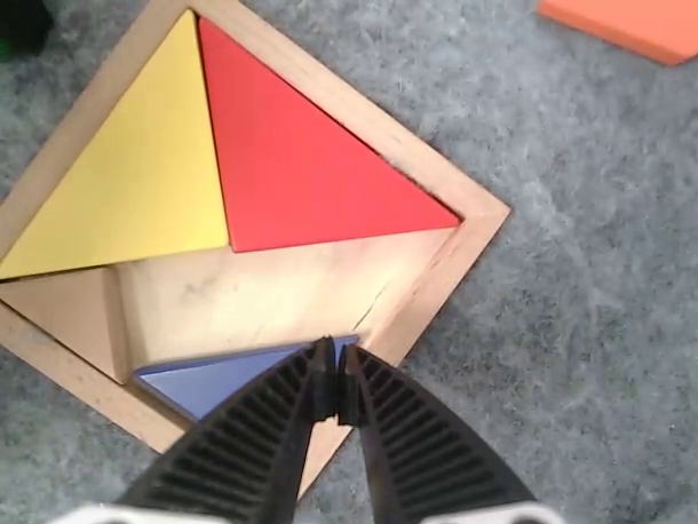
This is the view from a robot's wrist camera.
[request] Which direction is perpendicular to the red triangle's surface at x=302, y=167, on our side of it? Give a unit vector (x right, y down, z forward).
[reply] x=0.03, y=0.02, z=-1.00
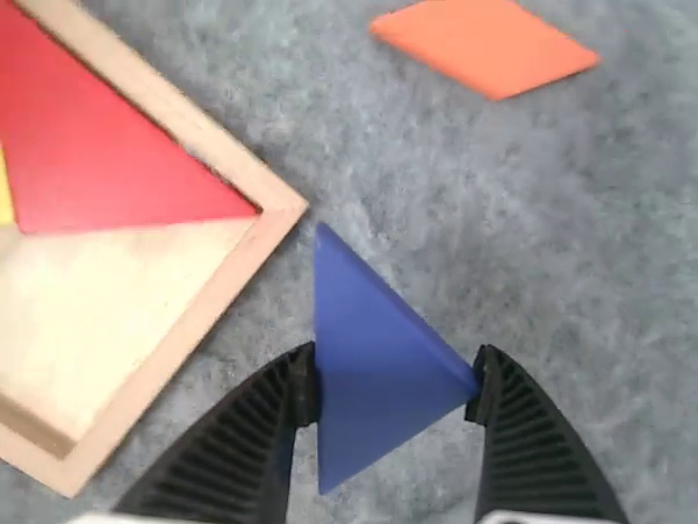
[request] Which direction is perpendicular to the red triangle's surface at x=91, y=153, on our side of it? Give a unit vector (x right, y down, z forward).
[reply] x=0.13, y=0.10, z=-0.99
